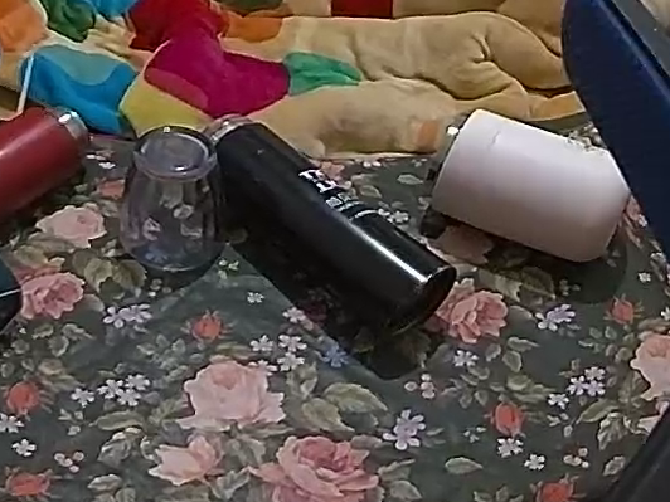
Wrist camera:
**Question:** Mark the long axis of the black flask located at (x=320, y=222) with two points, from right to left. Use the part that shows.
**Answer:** (x=431, y=314) and (x=212, y=125)

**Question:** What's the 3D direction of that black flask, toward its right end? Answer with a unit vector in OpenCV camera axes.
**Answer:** [0.66, 0.62, -0.43]

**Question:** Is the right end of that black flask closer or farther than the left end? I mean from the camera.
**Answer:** Closer

